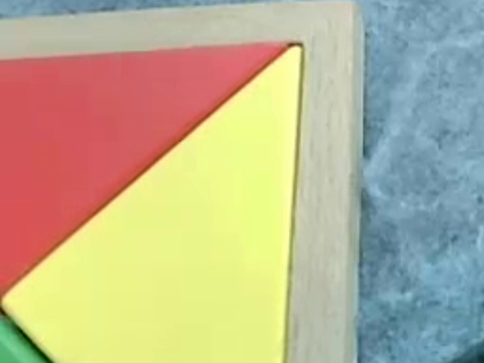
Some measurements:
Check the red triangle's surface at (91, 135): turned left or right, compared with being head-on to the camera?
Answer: Left
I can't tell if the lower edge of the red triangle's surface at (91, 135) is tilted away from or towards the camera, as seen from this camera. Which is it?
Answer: Towards
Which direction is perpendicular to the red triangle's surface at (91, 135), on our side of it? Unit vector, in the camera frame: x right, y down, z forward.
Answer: [-0.34, -0.37, -0.86]
